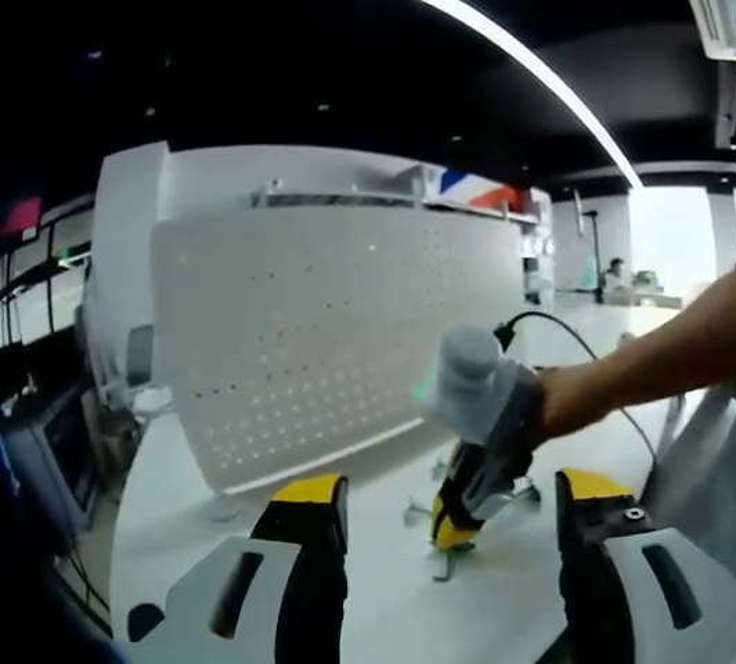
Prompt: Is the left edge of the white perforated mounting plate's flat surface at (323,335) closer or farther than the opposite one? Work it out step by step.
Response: Normal (right, down, forward): (0.46, 0.10, -0.88)
Result: Closer.

